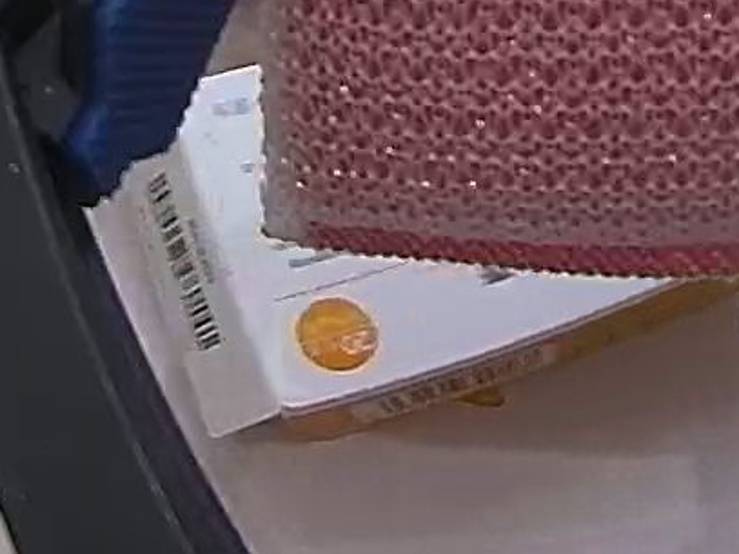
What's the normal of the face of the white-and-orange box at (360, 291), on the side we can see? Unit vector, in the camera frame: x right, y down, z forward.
(-0.09, -0.14, -0.99)

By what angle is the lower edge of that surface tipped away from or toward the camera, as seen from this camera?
Toward by 7 deg.

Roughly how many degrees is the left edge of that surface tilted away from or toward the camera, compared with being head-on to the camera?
Away by 6 deg.

